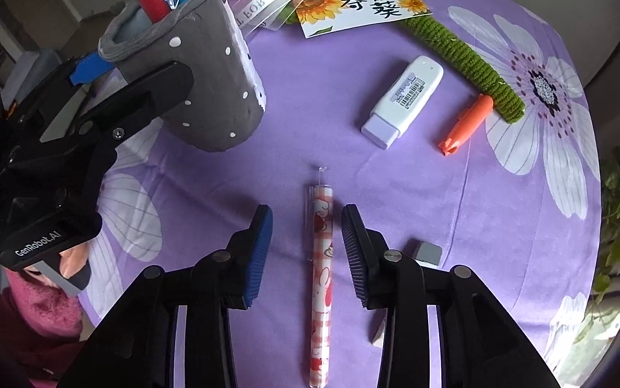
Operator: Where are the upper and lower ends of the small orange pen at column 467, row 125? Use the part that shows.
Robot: column 490, row 96 and column 442, row 153
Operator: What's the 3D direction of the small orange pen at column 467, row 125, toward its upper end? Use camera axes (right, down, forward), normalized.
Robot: [0.79, -0.61, 0.02]
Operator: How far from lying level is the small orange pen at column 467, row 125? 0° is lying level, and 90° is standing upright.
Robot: 3°
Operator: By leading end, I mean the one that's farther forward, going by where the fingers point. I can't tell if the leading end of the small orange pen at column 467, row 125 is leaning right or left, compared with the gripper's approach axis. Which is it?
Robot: right
